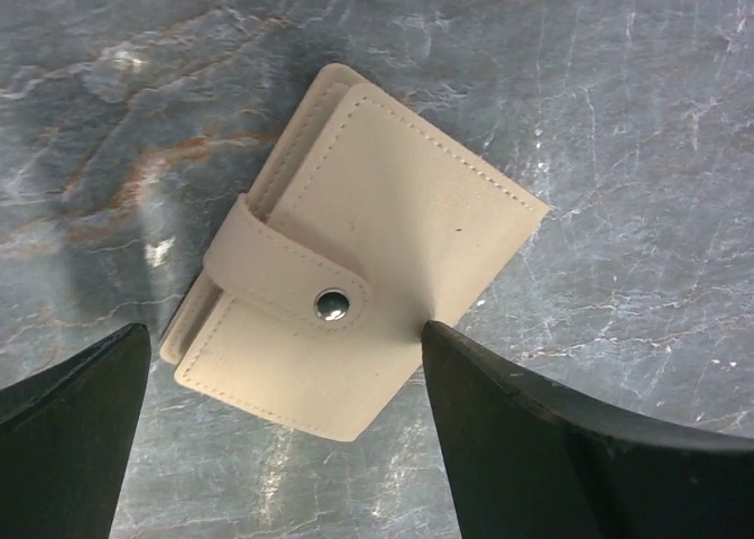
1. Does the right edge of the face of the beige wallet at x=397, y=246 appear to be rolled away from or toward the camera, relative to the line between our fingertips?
away from the camera
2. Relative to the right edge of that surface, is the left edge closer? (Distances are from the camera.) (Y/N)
Y
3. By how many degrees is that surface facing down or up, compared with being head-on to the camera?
24 degrees down
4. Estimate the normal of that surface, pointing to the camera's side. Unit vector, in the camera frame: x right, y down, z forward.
x=0.31, y=0.43, z=-0.85
